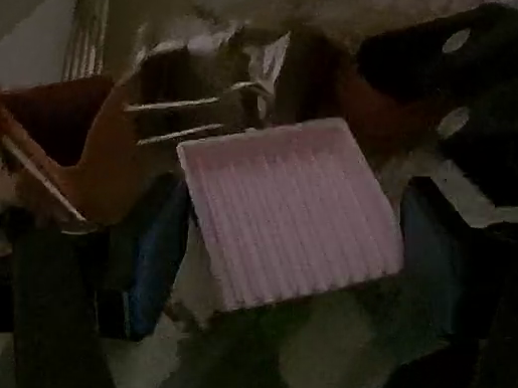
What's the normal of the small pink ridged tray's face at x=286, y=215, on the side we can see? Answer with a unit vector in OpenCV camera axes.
x=0.01, y=-0.46, z=-0.89
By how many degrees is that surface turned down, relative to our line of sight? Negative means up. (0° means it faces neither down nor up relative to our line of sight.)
-26
